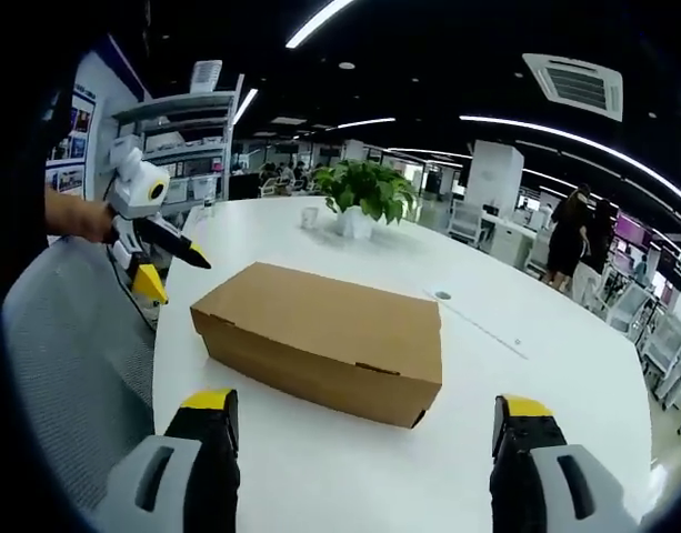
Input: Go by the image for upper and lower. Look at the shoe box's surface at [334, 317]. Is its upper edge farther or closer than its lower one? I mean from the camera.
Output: Farther
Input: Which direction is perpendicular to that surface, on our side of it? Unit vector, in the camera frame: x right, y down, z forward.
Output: [0.09, -0.92, -0.39]
